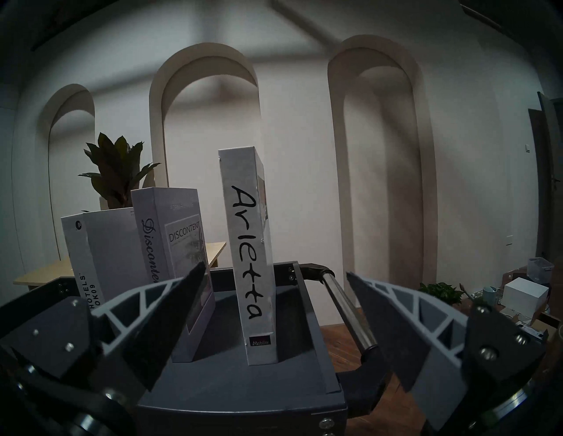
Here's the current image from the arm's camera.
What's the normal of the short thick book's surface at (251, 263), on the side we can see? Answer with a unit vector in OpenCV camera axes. (0.10, 0.11, -0.99)
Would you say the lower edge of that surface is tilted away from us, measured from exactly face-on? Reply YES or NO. YES
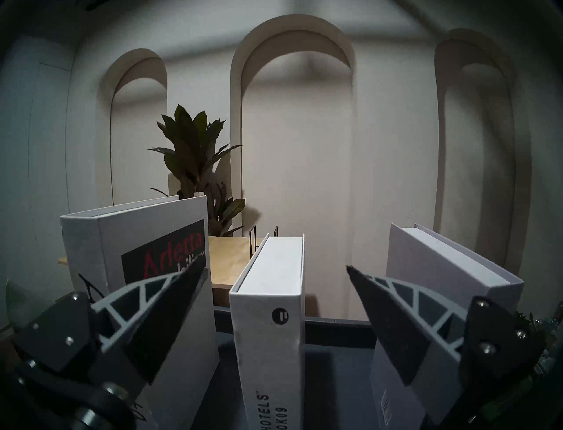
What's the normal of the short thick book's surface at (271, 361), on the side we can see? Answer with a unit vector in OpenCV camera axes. (-0.10, 0.16, -0.98)
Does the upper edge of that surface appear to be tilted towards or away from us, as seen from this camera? towards
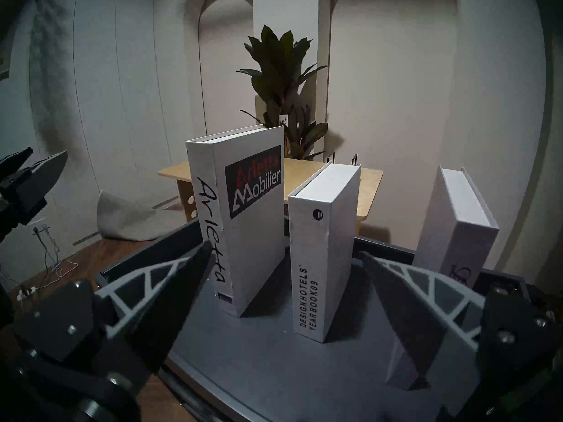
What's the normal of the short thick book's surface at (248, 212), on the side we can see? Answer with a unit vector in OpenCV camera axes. (0.90, 0.21, -0.39)
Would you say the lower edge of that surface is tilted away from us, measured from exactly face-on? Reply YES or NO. YES
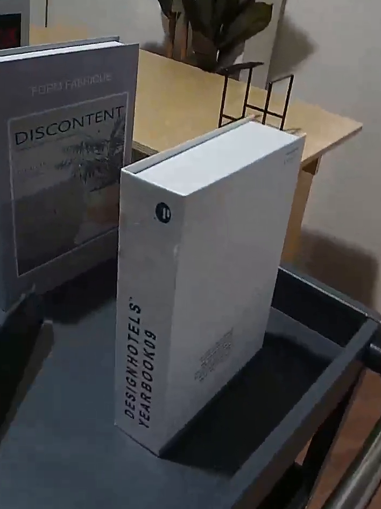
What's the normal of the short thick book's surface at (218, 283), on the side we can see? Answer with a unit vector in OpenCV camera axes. (0.78, 0.40, -0.47)
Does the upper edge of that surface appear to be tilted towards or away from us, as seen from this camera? towards
